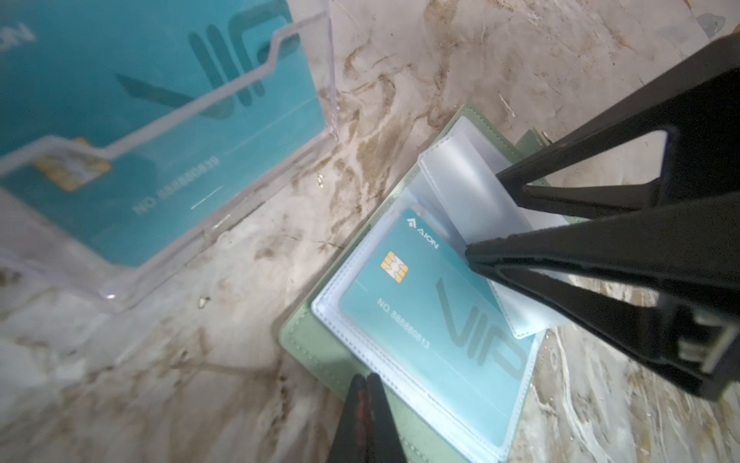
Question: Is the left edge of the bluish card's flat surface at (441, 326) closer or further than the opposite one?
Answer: closer

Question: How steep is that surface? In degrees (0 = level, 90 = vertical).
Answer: 1 deg

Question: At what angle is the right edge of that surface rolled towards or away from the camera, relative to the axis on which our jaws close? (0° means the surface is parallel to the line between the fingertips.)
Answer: 19 deg away

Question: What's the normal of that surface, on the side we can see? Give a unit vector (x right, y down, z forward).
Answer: [0.36, -0.29, -0.89]

